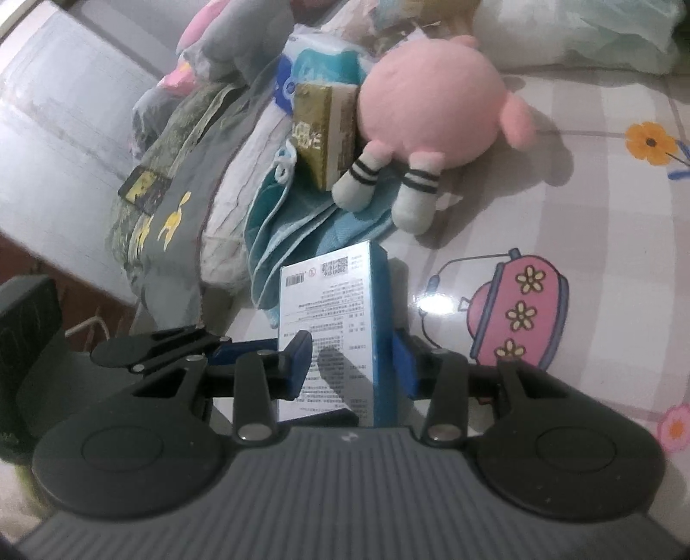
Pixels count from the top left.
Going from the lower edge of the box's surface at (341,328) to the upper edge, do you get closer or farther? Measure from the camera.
farther
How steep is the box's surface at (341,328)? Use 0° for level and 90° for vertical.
8°
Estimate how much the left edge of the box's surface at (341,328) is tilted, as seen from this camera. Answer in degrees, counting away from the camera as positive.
34
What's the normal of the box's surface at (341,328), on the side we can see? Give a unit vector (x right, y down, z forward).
[-0.54, -0.27, -0.80]
